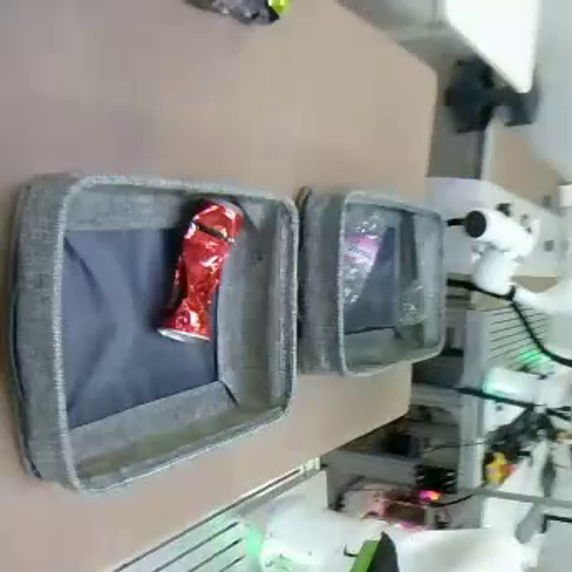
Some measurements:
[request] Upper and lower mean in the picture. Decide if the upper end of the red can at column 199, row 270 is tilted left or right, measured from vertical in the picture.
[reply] right
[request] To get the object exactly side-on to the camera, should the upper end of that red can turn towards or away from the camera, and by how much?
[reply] turn it 7° towards the camera
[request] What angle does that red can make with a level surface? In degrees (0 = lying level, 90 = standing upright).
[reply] 3°
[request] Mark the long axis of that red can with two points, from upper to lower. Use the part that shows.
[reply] column 220, row 200 and column 182, row 341
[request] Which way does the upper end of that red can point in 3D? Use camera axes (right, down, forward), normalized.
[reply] x=0.23, y=-0.96, z=0.14
